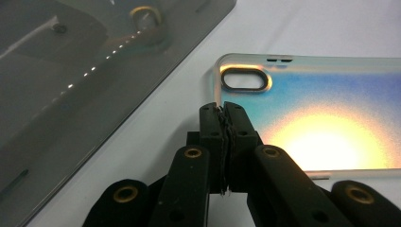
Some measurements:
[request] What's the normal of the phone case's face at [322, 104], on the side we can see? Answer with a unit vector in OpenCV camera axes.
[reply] x=0.03, y=-0.39, z=-0.92
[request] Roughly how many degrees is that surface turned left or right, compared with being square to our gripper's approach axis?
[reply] 2° right
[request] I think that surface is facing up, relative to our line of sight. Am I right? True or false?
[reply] True
